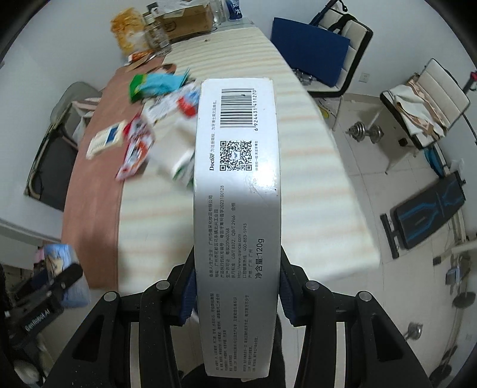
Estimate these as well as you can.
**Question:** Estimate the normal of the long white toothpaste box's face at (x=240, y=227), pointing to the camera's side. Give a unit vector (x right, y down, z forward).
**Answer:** [-0.01, -0.10, -1.00]

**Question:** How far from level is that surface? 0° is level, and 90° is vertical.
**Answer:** 17 degrees

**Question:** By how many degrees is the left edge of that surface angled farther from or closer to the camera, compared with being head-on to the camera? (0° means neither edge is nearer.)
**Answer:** 0 degrees

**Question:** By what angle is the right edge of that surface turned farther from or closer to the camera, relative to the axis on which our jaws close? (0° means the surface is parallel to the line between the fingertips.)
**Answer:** 1 degree closer

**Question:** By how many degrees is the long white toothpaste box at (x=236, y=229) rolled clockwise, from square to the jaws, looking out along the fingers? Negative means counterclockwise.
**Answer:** 0

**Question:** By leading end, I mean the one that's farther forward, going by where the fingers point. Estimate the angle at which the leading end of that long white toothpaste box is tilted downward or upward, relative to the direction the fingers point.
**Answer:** 73 degrees up

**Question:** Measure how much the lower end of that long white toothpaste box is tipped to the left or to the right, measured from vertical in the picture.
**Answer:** 0 degrees

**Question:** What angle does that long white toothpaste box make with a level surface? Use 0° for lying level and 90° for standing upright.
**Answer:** 16 degrees

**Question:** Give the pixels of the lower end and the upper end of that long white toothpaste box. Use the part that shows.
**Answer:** (x=237, y=378) and (x=236, y=77)

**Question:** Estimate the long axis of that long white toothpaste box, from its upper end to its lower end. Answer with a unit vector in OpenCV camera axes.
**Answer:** [0.00, 1.00, -0.10]

